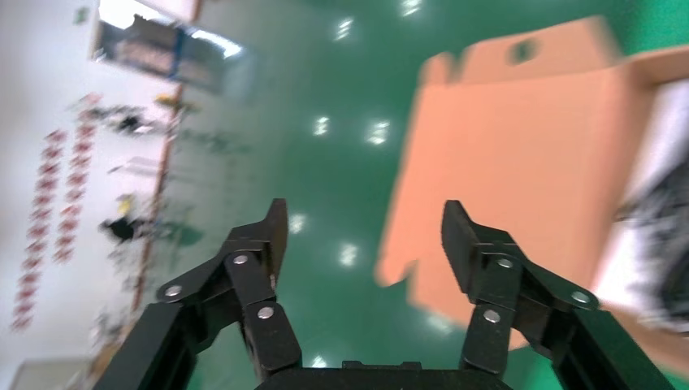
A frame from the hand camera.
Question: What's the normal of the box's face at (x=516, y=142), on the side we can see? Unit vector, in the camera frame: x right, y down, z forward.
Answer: x=-0.78, y=-0.14, z=-0.61

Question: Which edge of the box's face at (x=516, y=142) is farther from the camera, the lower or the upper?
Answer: upper

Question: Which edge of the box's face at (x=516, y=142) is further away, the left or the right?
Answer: left

